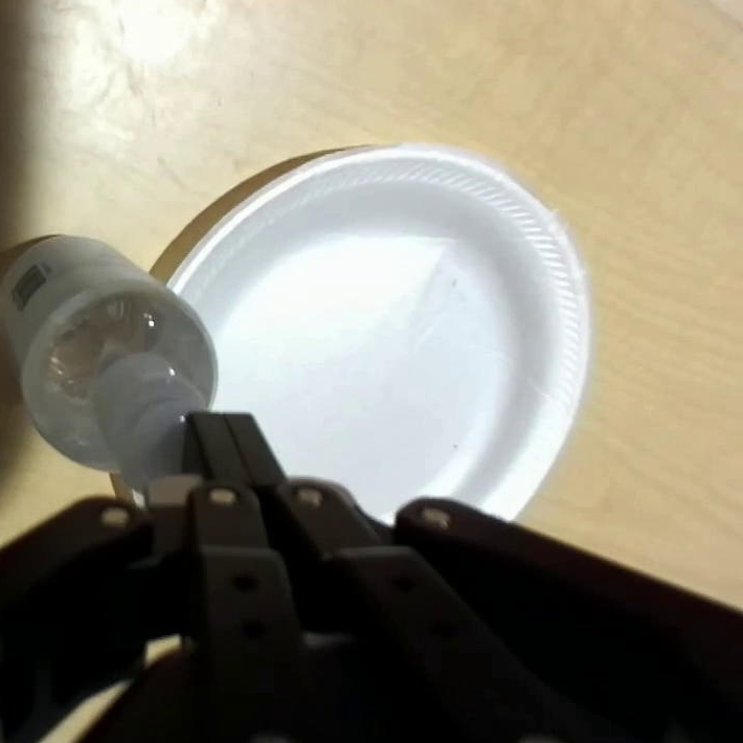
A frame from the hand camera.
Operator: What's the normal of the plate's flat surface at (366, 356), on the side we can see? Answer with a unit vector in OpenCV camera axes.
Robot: (0.51, 0.31, -0.80)
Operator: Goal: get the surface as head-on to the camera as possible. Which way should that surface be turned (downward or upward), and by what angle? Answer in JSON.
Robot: {"turn": "up", "degrees": 20}
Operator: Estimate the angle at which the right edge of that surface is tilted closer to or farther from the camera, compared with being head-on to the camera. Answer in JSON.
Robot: {"direction": "farther", "degrees": 32}
